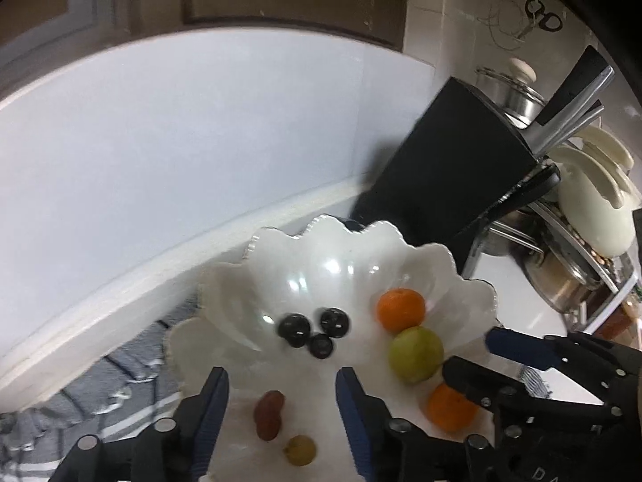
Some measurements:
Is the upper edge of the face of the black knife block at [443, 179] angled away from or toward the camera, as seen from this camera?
Toward
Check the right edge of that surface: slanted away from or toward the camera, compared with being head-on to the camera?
Toward
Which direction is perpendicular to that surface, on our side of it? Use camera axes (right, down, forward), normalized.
[-0.73, 0.34, -0.59]
